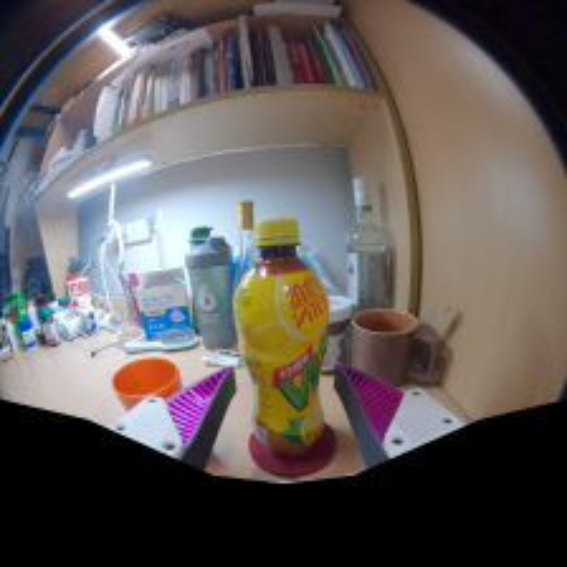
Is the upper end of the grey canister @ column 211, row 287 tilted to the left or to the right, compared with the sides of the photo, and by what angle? 7 degrees to the left
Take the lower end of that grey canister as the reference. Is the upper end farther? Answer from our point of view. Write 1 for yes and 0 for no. 0
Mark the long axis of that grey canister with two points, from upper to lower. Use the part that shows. column 205, row 225 and column 221, row 349
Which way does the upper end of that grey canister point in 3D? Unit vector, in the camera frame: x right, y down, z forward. [-0.07, -0.98, -0.20]
